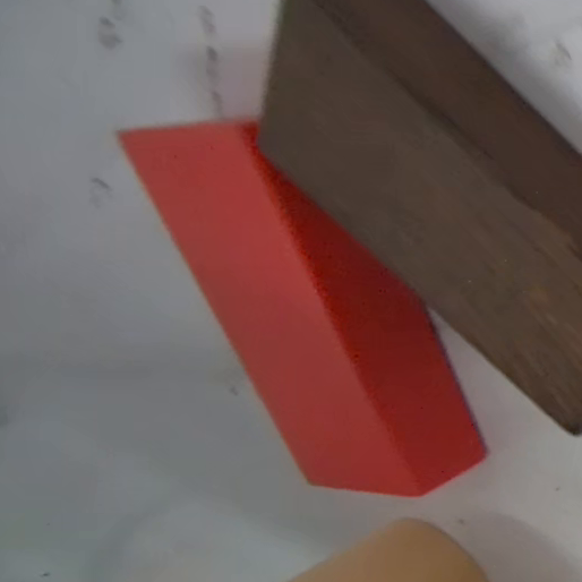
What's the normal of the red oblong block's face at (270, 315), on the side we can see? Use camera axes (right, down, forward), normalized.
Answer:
[-0.81, 0.34, -0.48]
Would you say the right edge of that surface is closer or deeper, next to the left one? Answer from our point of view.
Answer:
Closer
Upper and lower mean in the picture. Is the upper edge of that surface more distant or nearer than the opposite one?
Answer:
Nearer
